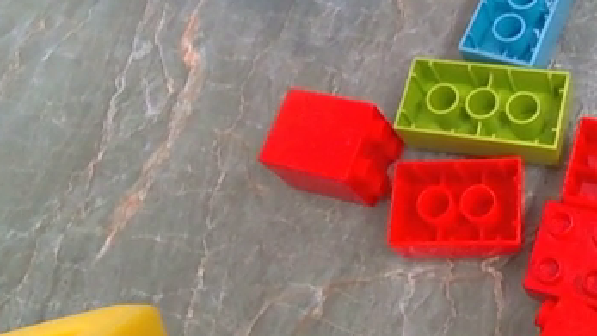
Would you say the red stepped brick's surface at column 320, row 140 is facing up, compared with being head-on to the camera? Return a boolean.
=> True
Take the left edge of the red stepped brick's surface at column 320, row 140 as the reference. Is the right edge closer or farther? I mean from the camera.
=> Closer
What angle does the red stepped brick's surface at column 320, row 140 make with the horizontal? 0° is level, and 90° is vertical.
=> 2 deg
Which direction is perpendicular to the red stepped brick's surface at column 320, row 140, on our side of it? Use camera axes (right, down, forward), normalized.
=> x=-0.43, y=-0.33, z=-0.84
